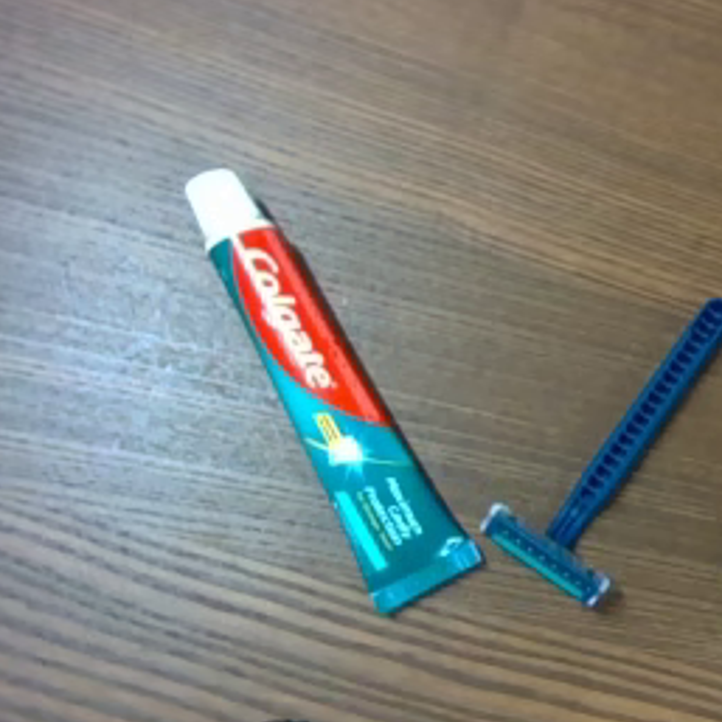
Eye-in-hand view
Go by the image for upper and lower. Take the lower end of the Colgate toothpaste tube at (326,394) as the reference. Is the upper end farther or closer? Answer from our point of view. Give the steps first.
Ends: upper (209,171); lower (431,593)
Axis, lower to upper (right, down, forward): [-0.42, -0.88, 0.22]
Result: farther

